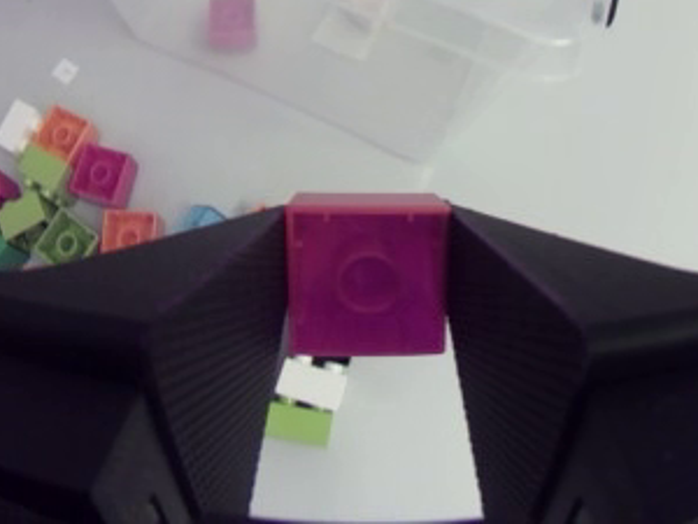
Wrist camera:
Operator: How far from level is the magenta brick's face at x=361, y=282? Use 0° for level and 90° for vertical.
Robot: 33°
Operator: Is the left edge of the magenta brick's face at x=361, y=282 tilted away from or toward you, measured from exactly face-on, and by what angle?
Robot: Toward me by 2°
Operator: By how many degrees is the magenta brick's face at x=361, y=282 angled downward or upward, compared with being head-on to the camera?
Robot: Downward by 24°
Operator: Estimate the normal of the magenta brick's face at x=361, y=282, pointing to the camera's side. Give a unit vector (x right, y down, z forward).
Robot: (0.00, 0.38, -0.93)
